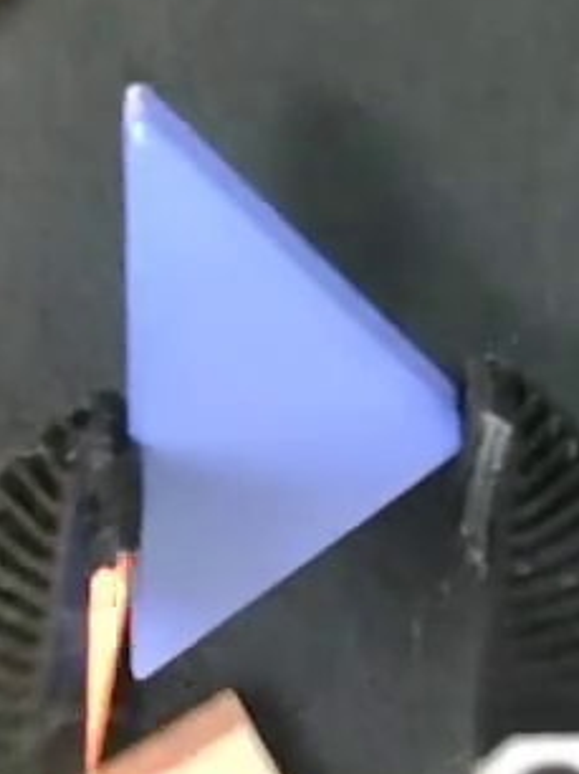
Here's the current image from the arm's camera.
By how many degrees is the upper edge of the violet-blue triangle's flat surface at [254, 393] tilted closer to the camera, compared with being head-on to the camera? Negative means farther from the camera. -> 30
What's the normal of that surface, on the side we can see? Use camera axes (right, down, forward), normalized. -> (0.01, 0.50, -0.87)
